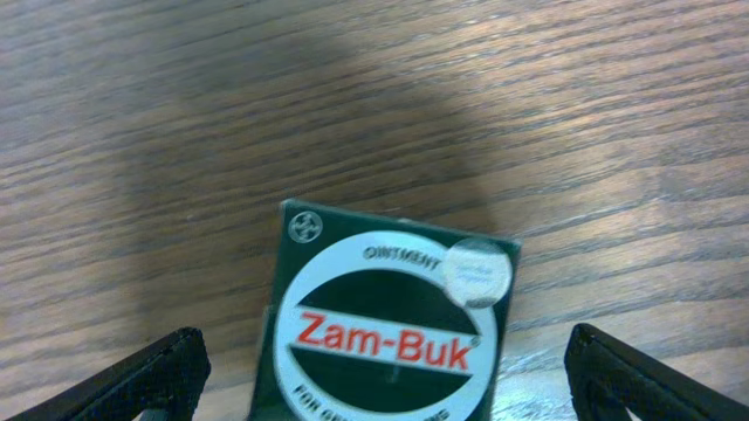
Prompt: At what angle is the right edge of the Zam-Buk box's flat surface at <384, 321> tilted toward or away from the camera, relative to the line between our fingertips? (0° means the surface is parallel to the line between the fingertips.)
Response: away from the camera by 1 deg

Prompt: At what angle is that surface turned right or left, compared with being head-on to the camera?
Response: right by 2 deg

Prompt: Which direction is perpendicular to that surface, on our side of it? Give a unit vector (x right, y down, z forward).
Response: x=0.01, y=-0.05, z=-1.00

